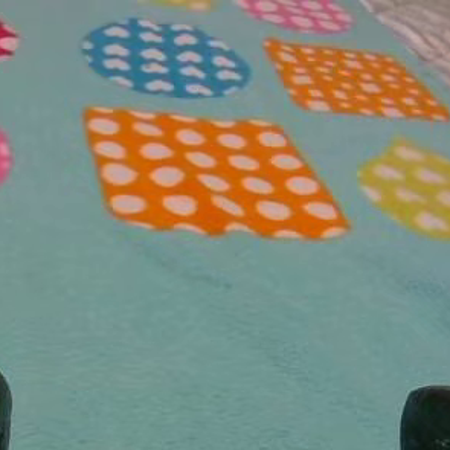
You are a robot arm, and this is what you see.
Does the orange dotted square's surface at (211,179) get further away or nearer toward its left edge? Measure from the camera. Nearer
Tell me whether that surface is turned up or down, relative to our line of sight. Up
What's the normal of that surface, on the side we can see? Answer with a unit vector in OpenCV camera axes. (0.23, -0.83, -0.52)
